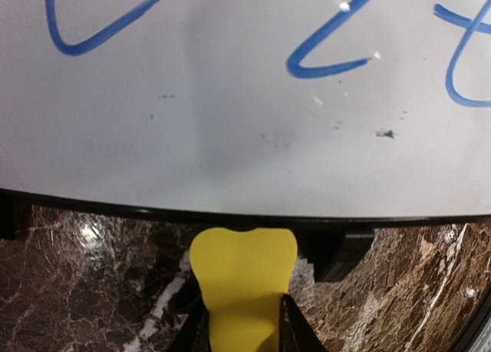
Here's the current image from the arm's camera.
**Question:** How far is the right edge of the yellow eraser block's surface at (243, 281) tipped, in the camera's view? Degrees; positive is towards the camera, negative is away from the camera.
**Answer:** -7

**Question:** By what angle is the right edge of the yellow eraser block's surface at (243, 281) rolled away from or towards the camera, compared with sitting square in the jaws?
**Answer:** Away from the camera by 7 degrees.

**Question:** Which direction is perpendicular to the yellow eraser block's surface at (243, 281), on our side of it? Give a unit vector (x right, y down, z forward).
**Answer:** [0.13, -0.17, -0.98]

